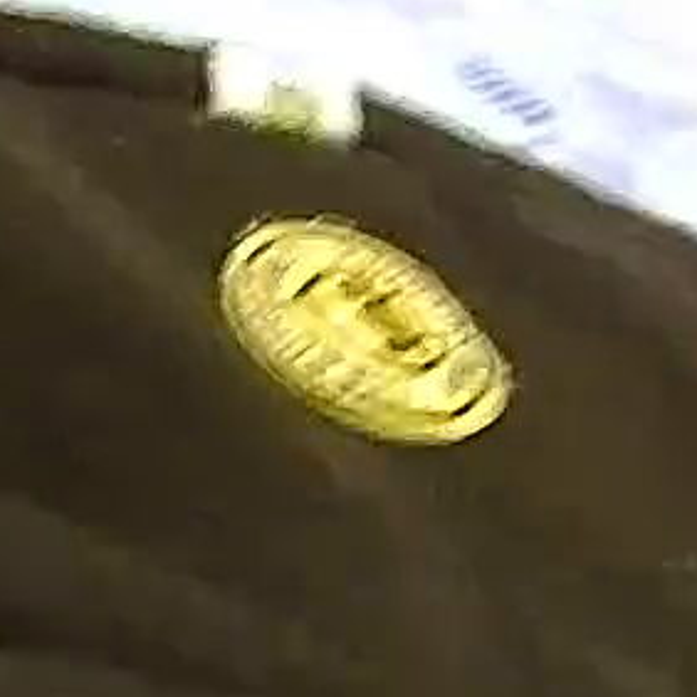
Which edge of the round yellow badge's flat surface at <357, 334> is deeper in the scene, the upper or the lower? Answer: Upper.
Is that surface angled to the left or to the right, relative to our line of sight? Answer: Right.
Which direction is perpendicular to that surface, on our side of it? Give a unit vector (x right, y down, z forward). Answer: x=0.44, y=-0.73, z=-0.53
